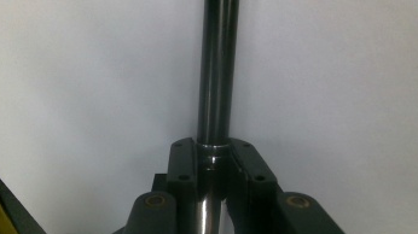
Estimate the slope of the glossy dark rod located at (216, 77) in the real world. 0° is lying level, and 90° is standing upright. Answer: 0 deg
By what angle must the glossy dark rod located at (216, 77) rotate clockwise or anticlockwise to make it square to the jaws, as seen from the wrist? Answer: Turn it anticlockwise by 3 deg
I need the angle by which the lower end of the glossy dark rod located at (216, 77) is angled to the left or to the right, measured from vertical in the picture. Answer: Left by 4 deg
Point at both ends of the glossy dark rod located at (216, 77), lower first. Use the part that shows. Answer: (211, 144) and (222, 0)
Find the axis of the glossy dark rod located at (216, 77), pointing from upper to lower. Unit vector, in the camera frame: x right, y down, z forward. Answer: x=-0.07, y=0.99, z=0.13
